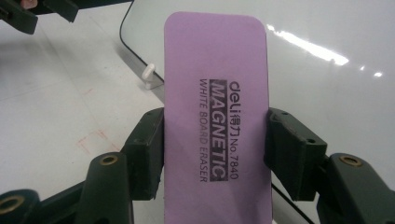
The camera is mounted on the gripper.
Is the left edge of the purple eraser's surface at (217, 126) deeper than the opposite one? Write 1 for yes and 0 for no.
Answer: 0
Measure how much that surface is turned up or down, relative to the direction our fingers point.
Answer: 20° up.
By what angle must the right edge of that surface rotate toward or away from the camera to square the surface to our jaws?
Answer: Turn it 5° toward the camera.
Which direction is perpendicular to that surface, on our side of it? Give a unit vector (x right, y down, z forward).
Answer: [0.10, -0.04, -0.99]
